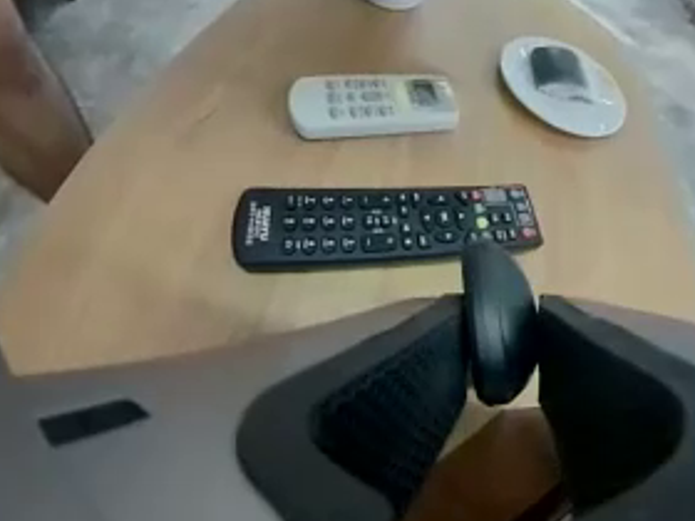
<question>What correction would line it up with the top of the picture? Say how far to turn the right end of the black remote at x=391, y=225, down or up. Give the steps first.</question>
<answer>Ends: right x=538, y=208; left x=234, y=235
Result: turn it 5° down</answer>
